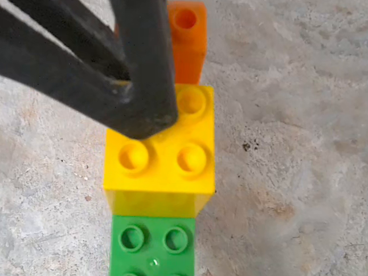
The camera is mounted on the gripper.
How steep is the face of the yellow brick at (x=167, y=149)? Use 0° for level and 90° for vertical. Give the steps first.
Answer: Normal (right, down, forward): (0.02, -0.42, -0.91)
Up: (0.10, -0.35, -0.93)
Result: 6 deg
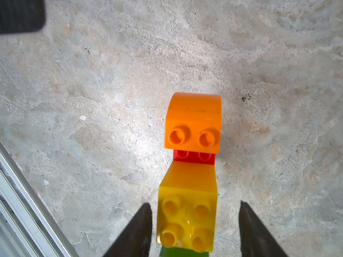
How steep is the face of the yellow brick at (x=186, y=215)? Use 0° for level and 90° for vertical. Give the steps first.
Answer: Normal (right, down, forward): (-0.19, 0.10, -0.98)
Up: (-0.21, 0.17, -0.96)
Result: 4 deg
